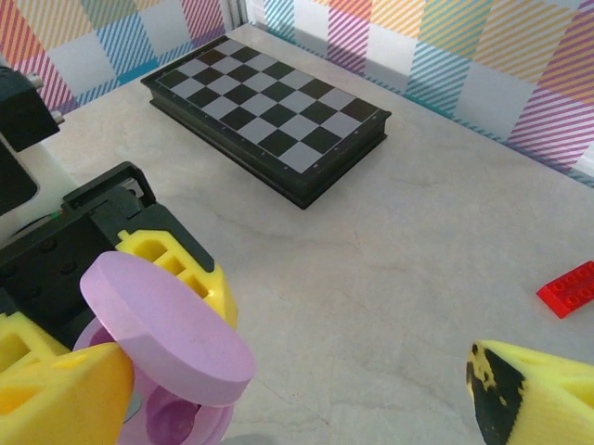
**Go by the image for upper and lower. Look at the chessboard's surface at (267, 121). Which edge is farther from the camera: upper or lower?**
The upper edge.

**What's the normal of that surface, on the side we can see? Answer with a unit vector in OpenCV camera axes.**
[-0.05, -0.59, -0.81]

